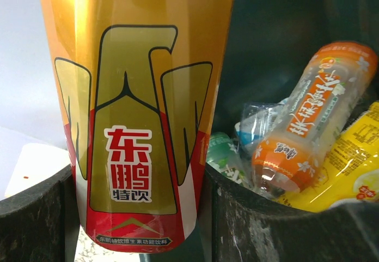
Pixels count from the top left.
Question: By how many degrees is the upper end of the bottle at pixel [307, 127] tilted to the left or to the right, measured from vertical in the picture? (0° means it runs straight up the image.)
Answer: Right by 29 degrees.

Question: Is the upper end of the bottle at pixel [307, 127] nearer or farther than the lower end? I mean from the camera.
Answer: Farther.

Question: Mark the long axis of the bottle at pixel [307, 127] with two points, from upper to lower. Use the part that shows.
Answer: [353, 42] and [267, 198]

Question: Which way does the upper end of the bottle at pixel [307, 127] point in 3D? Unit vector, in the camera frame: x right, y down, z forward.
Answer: (0.53, -0.80, 0.27)

